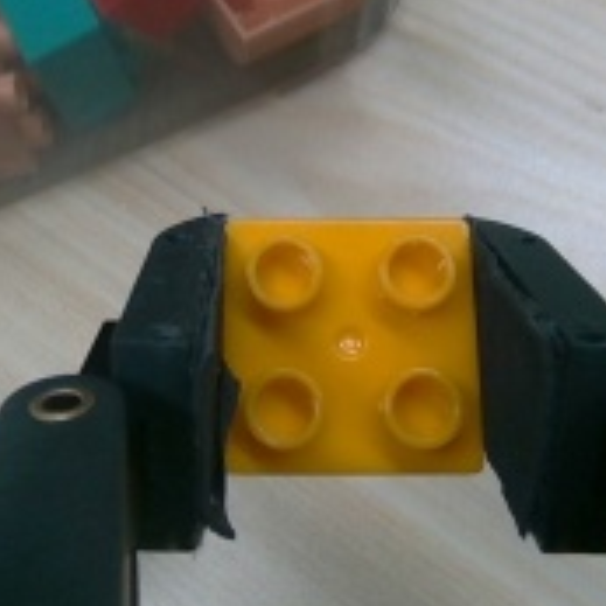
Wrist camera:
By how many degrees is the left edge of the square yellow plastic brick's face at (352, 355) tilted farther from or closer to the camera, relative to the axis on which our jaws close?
farther by 2 degrees
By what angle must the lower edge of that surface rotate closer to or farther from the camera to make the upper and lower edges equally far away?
turn it farther from the camera by 5 degrees
